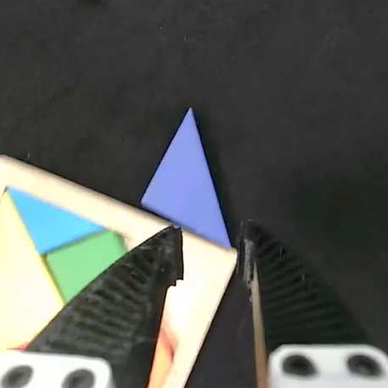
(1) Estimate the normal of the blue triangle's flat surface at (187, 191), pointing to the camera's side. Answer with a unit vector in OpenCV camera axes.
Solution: [0.02, 0.18, -0.98]
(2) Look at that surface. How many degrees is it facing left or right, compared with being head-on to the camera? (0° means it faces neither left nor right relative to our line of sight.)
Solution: 0°.
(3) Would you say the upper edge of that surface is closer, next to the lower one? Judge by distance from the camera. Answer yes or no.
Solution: Yes.
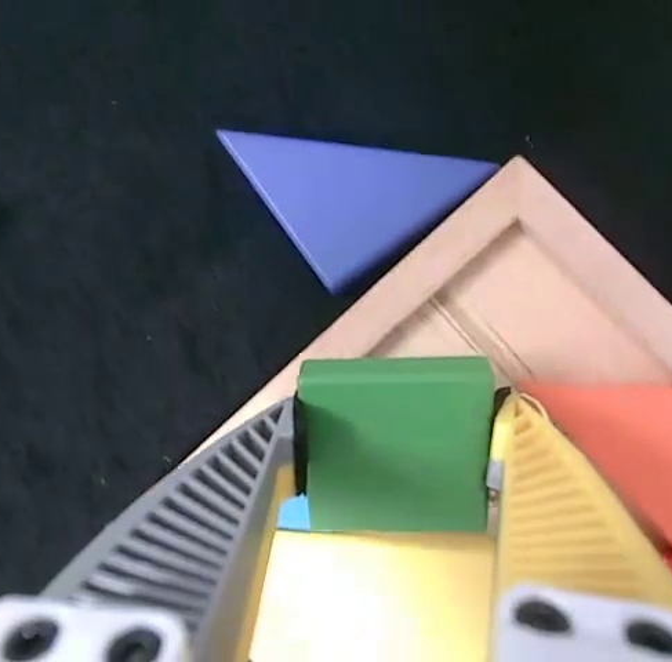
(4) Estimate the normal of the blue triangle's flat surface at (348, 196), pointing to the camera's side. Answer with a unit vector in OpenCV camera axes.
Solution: [-0.12, -0.01, -0.99]
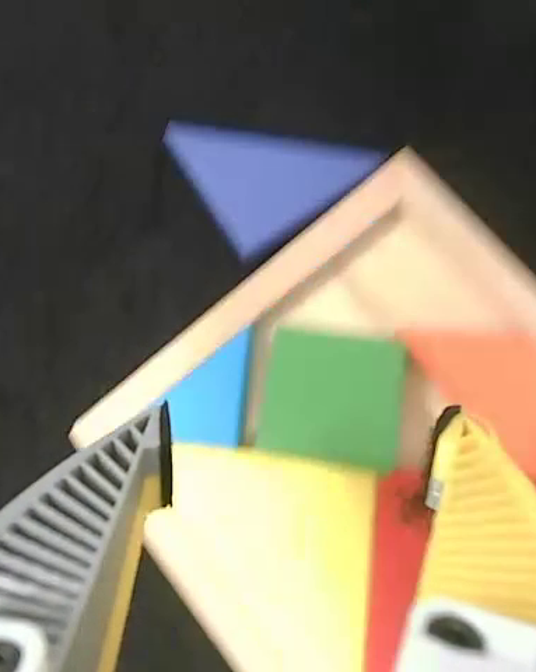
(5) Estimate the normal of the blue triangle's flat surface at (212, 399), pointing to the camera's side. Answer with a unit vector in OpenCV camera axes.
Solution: [-0.09, -0.16, -0.98]
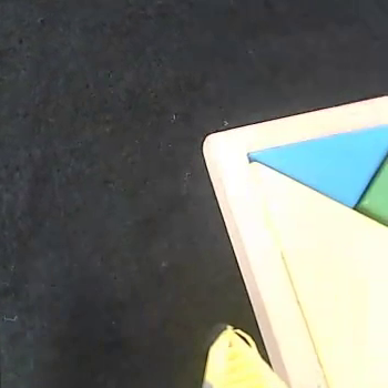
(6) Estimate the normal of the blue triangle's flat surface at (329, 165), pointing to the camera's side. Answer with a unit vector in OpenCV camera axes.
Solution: [0.18, -0.38, -0.91]
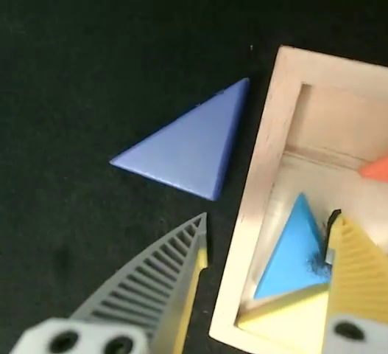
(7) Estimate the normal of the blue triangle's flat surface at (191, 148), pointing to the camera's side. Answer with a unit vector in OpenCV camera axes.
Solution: [-0.33, 0.25, -0.91]
